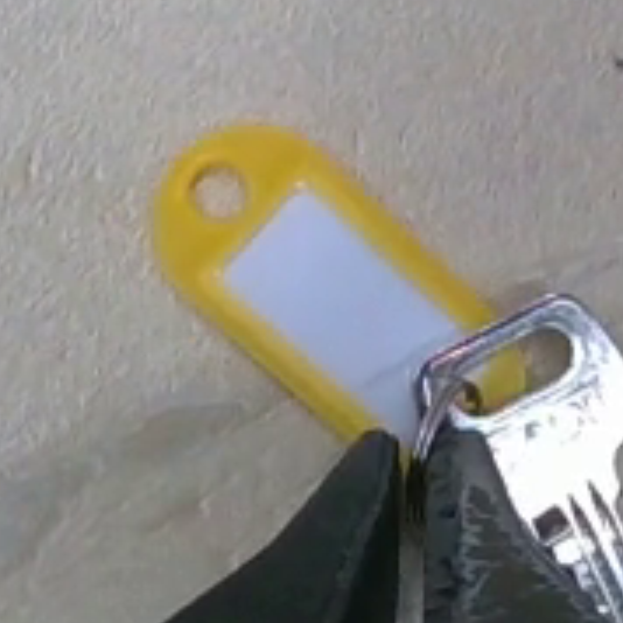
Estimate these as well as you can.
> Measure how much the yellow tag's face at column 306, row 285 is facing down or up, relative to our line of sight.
up by 5°
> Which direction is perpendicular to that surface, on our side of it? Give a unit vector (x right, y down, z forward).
(0.13, -0.06, -0.99)
